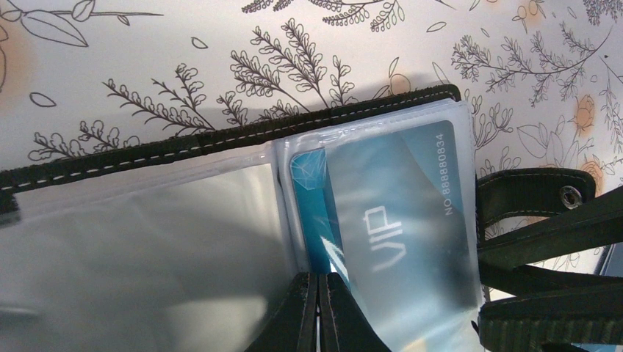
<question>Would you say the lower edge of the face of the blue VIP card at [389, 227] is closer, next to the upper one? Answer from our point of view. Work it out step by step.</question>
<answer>Normal (right, down, forward): (0.27, 0.12, -0.96)
Result: No</answer>
